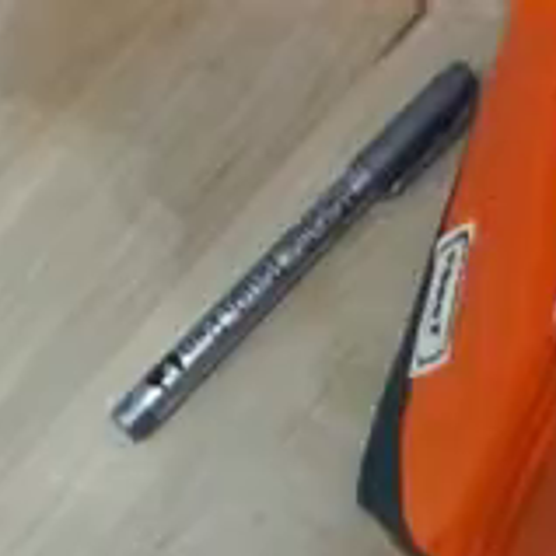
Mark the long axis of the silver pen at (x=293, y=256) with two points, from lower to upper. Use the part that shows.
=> (x=119, y=431) and (x=474, y=75)
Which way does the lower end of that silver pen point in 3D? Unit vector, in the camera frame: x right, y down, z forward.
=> x=-0.70, y=0.68, z=-0.23
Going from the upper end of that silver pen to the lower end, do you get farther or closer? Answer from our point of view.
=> closer
